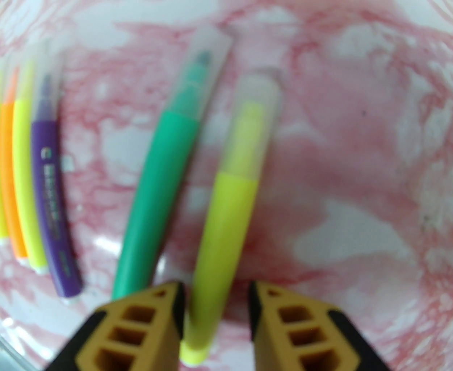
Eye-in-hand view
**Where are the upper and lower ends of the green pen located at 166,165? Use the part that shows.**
220,29 and 126,303

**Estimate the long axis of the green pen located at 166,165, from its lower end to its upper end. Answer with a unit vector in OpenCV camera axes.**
[0.33, -0.95, -0.01]

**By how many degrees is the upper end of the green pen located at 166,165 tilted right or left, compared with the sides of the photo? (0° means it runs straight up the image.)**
19 degrees right.

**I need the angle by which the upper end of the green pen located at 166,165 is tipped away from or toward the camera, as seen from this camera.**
1 degree toward.

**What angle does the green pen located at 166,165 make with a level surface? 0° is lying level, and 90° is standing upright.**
7 degrees.

